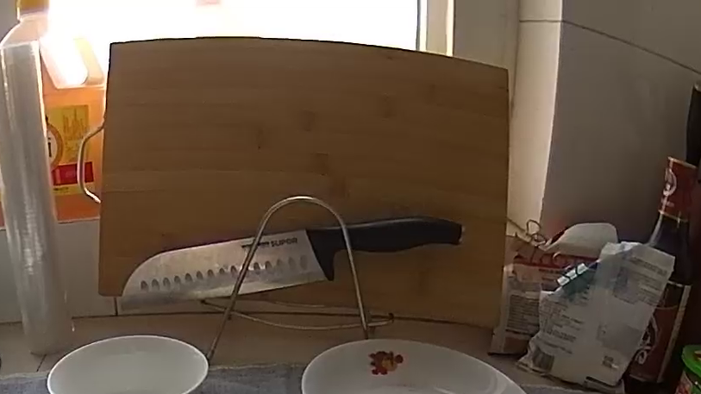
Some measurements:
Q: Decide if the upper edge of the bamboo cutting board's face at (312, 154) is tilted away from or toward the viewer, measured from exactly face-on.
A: away from the viewer
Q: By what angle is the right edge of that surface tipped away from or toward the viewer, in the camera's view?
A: away from the viewer by 1°
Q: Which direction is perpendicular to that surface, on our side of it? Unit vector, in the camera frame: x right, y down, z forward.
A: (0.08, -0.16, -0.98)
